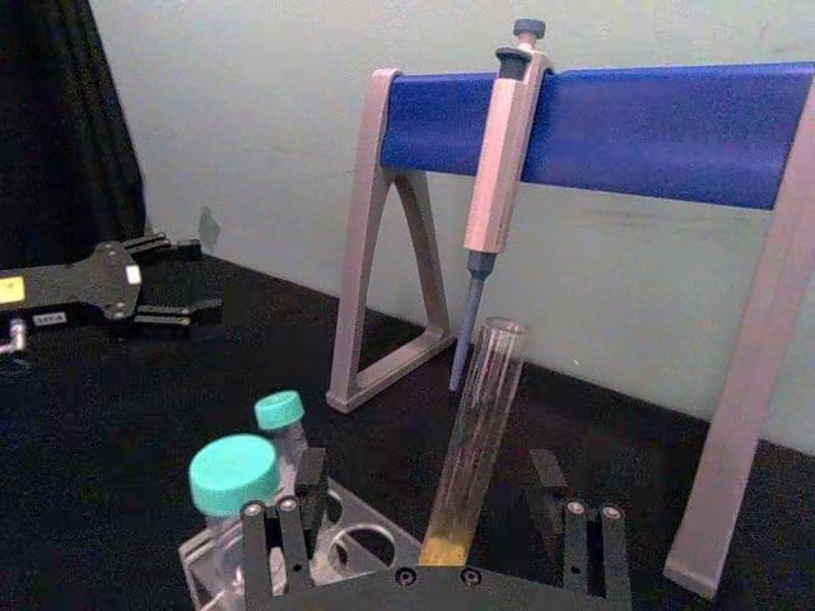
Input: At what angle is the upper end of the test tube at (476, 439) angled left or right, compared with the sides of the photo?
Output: 15° right
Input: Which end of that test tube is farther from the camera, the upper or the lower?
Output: the lower end
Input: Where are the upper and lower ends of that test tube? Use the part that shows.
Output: (507, 319) and (440, 571)
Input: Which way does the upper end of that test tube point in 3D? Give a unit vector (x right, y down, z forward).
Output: (0.20, -0.95, -0.22)
